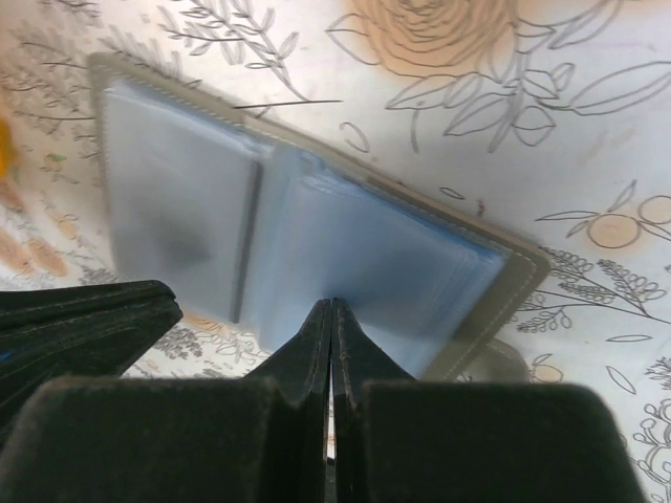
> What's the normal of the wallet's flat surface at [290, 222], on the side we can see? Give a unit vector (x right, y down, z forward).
[-0.36, 0.50, -0.79]
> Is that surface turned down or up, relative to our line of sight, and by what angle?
down by 30°
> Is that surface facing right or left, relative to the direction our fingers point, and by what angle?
left by 22°
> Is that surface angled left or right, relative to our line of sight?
left
